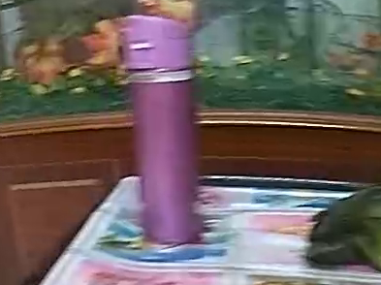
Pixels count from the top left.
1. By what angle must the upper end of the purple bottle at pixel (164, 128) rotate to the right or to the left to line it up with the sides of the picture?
Turn it right by 4°.
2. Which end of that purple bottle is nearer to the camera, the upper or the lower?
Upper.
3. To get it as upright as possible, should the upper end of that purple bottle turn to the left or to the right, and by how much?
Turn it right by 3°.
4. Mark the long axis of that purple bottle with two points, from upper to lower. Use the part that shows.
(155, 12) and (172, 246)
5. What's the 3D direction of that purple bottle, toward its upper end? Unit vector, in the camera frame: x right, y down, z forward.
[-0.05, -0.97, -0.22]
